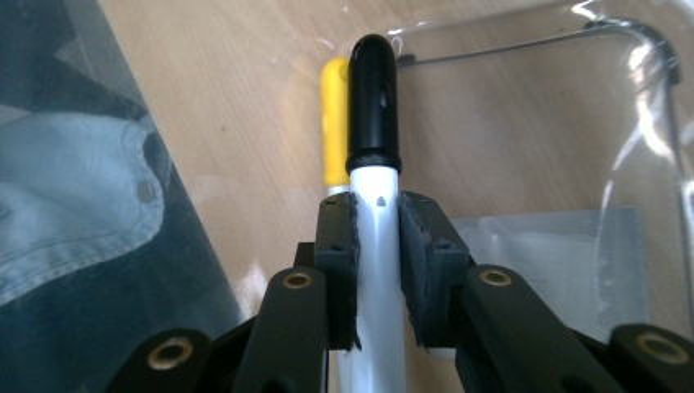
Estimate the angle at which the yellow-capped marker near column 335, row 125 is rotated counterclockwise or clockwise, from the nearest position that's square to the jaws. Counterclockwise by 1 deg.
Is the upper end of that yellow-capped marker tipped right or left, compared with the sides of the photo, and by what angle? 0 deg.
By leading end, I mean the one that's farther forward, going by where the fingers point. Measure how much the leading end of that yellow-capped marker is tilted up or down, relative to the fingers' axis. Up by 74 deg.
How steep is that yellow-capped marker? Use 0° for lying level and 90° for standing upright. 3 deg.
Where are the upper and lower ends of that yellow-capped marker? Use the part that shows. column 334, row 56 and column 335, row 190
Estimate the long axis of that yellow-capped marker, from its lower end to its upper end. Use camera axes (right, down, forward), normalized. (-0.01, -1.00, -0.04)
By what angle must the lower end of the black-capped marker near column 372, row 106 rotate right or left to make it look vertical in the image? 0 deg.
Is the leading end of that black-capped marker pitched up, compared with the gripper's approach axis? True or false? True.
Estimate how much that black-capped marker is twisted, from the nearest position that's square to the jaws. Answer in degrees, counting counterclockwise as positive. 0
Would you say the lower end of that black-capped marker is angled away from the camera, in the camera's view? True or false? False.
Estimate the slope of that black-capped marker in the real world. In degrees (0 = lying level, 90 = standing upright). 6 deg.
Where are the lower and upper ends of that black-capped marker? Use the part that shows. column 372, row 172 and column 372, row 35
